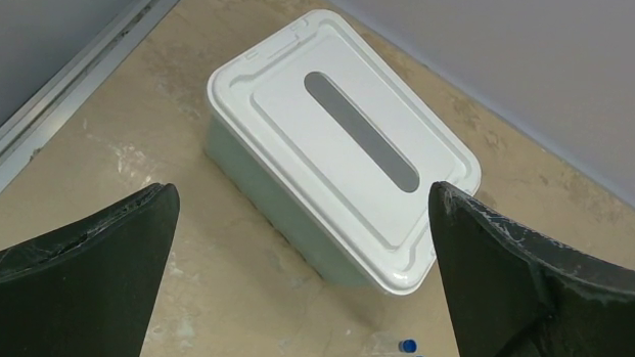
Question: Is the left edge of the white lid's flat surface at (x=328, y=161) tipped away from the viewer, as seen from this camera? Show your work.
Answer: Normal (right, down, forward): x=0.40, y=-0.34, z=-0.85
Result: No

